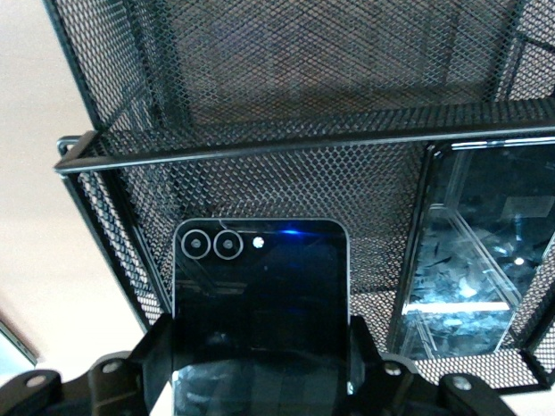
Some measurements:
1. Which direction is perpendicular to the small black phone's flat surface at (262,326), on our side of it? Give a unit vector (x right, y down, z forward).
[-0.05, 0.00, -1.00]
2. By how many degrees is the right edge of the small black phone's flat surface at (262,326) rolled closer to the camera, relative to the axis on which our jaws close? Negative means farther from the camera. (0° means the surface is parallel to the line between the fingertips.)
2
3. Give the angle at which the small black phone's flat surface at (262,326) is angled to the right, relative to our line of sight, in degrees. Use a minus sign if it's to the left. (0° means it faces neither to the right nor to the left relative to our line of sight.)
-5
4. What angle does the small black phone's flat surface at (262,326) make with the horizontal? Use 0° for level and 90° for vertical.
37°
